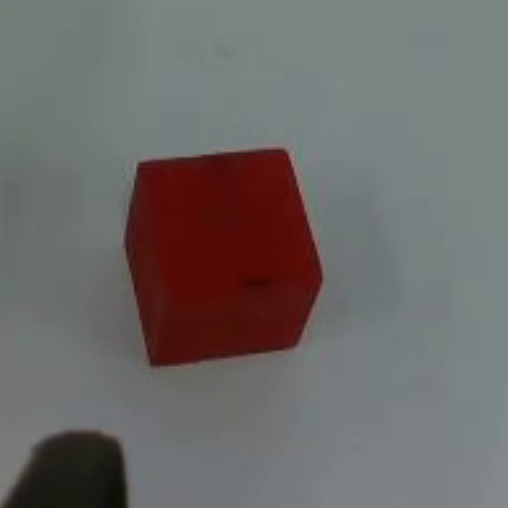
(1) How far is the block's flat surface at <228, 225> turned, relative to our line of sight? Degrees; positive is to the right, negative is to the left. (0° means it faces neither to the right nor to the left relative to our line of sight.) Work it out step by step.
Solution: Normal (right, down, forward): x=0.12, y=-0.49, z=-0.86
Result: 7
